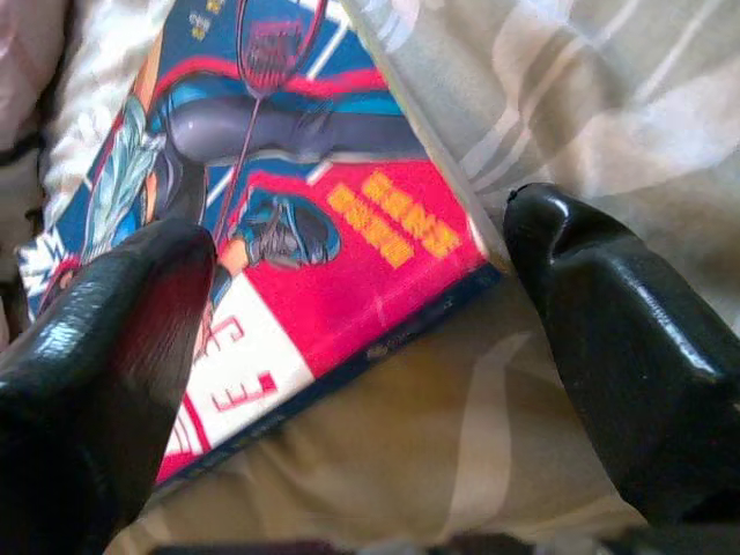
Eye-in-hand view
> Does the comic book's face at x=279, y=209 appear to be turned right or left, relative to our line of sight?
Left
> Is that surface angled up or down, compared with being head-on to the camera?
Up
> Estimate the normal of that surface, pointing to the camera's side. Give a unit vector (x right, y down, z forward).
[-0.61, -0.10, -0.79]
